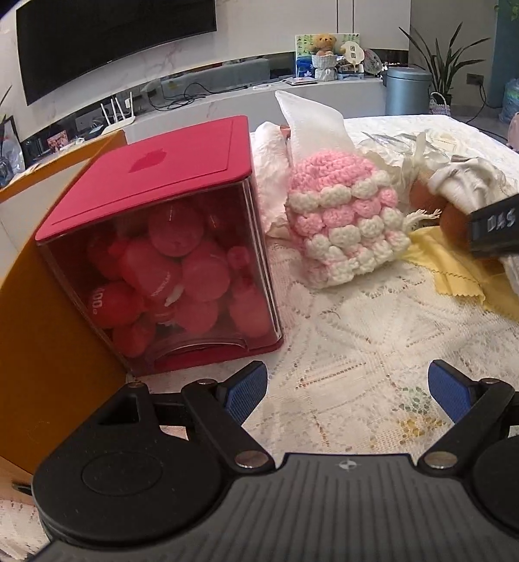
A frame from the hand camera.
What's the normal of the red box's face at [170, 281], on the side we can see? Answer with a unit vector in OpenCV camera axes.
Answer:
x=0.09, y=0.62, z=-0.78
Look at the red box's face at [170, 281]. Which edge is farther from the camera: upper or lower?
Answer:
the lower edge
